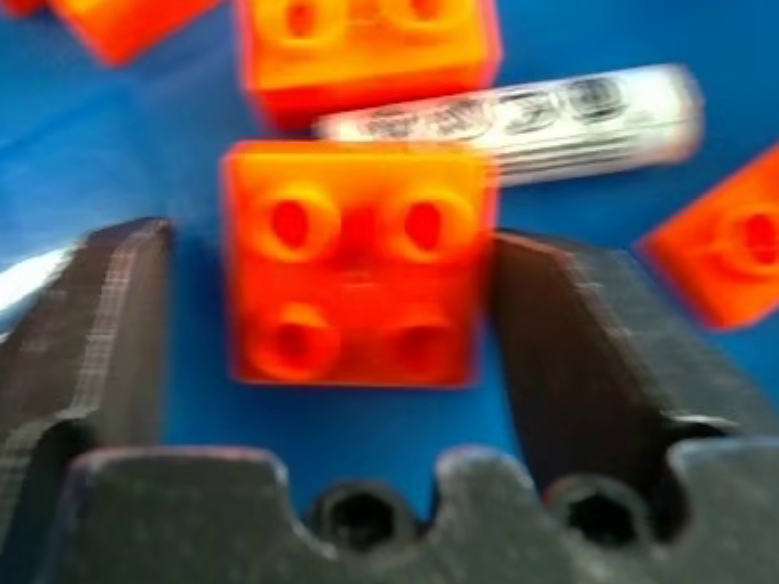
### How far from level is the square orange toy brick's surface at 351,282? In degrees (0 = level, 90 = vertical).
26 degrees

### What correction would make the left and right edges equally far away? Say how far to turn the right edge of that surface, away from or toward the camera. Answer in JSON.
{"turn": "away", "degrees": 3}

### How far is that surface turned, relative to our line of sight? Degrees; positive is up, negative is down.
-16

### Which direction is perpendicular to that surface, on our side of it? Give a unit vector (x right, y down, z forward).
(-0.01, 0.29, -0.96)

